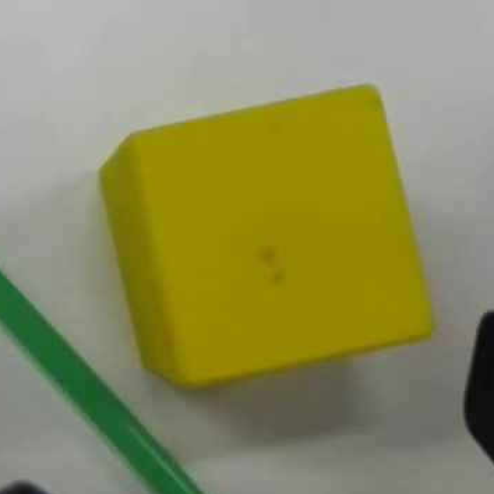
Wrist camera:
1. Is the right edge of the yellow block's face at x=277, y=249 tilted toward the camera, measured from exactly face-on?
Nope
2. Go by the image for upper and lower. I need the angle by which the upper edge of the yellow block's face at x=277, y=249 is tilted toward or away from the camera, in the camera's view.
3° away
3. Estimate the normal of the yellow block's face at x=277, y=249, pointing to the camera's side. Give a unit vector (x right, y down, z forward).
[0.18, -0.05, -0.98]
